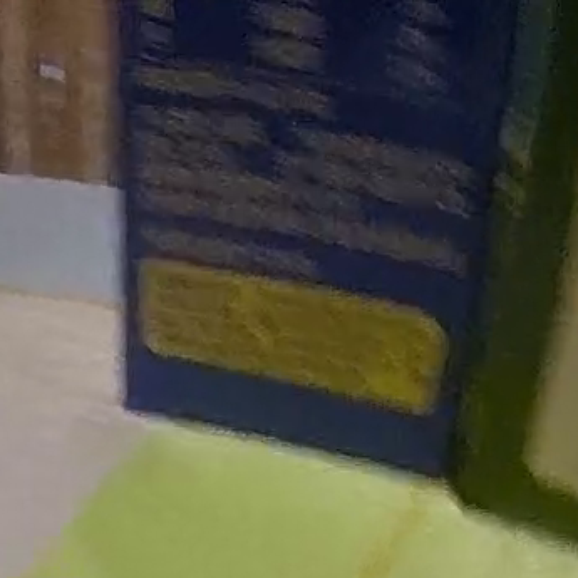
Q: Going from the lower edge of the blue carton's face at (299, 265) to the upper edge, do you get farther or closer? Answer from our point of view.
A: Closer.
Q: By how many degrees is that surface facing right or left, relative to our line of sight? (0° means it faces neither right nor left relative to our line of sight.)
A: Left by 14°.
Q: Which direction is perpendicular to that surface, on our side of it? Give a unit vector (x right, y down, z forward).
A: (-0.25, 0.33, -0.91)
